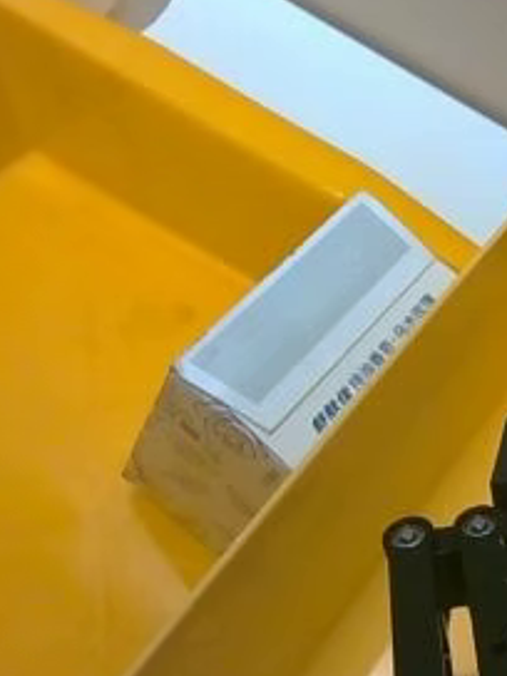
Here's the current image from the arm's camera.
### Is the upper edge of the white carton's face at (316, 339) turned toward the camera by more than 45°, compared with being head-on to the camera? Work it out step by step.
Normal (right, down, forward): [0.14, -0.34, -0.93]
Result: no

